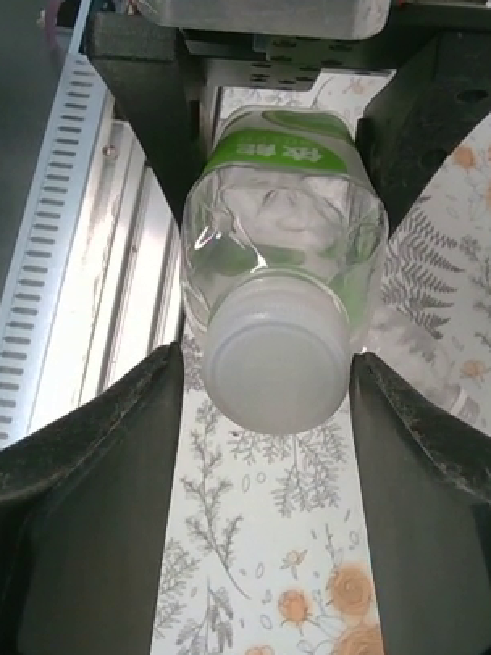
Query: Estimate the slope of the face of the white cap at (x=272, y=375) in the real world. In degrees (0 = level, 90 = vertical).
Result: 41°
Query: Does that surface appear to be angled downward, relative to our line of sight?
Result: Yes
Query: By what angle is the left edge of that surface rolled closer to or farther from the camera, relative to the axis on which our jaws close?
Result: Closer to the camera by 3°
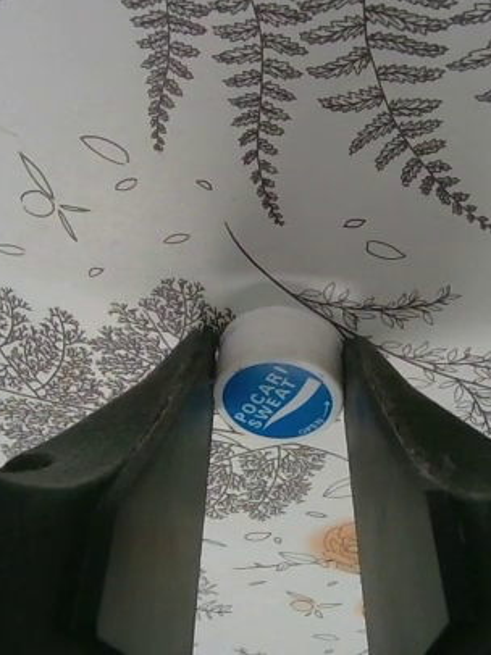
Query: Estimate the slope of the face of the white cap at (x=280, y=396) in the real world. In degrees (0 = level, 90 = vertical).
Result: 2°
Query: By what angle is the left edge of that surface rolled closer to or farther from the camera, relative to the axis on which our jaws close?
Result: Farther from the camera by 2°
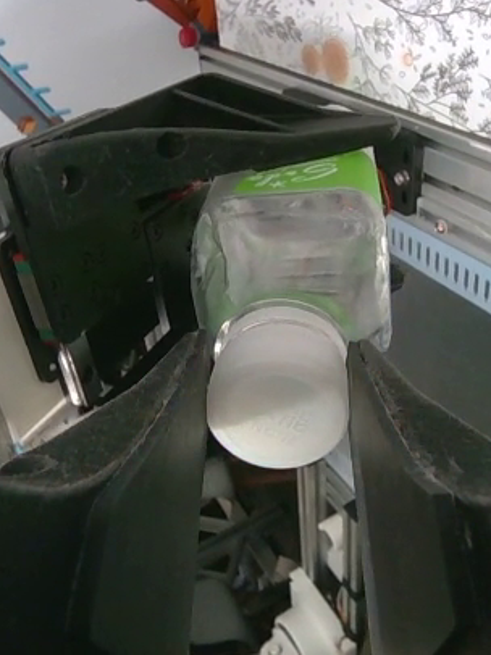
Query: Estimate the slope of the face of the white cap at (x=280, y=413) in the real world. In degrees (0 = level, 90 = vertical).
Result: 53°
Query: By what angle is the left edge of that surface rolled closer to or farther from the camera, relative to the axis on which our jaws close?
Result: Farther from the camera by 6°
